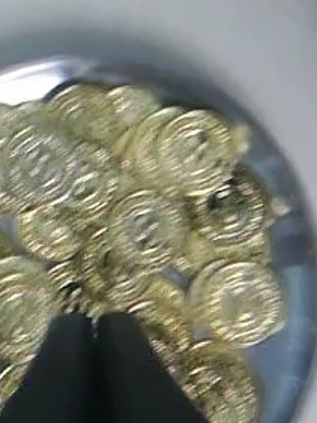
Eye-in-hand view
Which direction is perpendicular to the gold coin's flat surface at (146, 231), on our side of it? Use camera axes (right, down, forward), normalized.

[0.09, -0.01, -1.00]

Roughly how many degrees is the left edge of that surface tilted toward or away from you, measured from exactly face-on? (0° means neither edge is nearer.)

4 degrees toward

